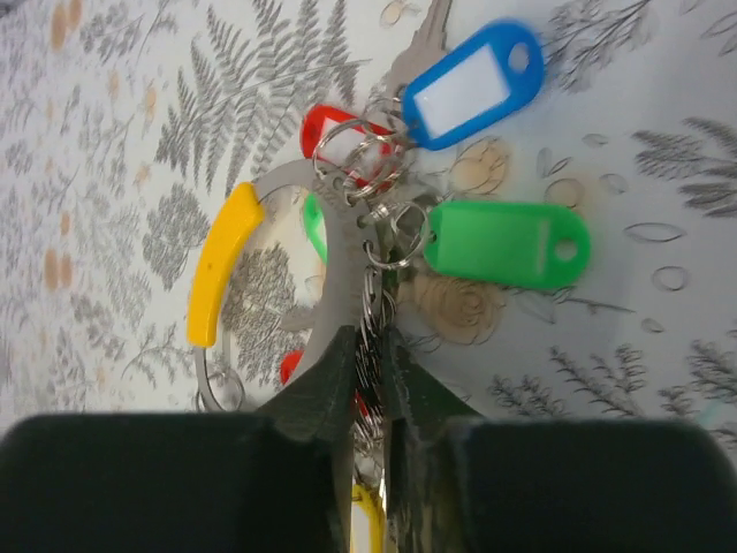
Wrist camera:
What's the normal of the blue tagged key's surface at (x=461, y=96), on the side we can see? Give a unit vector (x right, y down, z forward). (-0.66, 0.22, -0.72)
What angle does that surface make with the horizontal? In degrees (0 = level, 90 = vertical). 12 deg
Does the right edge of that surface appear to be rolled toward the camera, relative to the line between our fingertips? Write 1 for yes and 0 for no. 1
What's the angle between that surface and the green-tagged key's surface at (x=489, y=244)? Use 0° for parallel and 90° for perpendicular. 11 deg
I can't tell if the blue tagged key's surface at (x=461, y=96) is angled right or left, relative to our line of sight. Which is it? left
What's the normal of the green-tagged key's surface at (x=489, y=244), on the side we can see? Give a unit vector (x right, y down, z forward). (-0.63, 0.04, -0.78)
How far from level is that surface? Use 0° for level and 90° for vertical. 2 deg
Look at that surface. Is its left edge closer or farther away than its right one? farther away
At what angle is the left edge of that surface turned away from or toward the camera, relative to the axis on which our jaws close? 38 deg away from the camera
